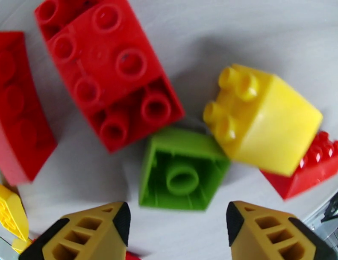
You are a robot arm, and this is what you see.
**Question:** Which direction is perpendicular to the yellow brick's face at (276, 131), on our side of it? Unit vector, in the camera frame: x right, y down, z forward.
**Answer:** (0.10, 0.43, -0.90)

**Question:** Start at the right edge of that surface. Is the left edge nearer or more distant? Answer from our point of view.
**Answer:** nearer

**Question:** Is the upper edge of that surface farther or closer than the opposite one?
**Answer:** closer

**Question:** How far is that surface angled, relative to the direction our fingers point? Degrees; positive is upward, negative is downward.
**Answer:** 3

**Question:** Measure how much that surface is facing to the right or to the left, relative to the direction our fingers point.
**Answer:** right by 7°

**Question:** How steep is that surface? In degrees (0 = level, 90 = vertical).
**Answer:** 2°

